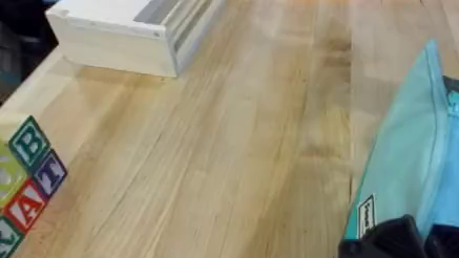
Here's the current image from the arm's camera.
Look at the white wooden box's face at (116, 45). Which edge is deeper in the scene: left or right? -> left
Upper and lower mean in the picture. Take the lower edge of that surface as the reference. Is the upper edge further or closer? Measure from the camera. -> closer
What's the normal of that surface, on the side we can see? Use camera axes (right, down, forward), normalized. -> x=-0.28, y=0.66, z=-0.70
